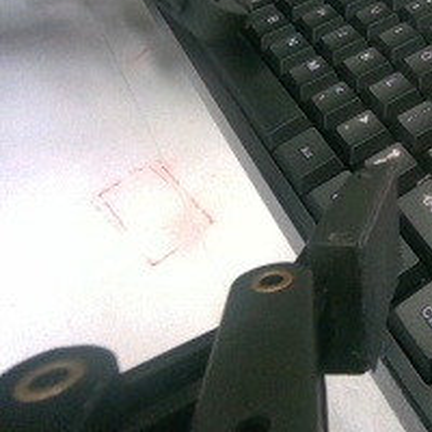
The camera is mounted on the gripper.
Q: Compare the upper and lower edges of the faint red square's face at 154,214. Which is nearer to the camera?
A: lower
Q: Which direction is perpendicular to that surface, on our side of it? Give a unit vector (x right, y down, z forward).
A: (-0.39, -0.52, -0.76)
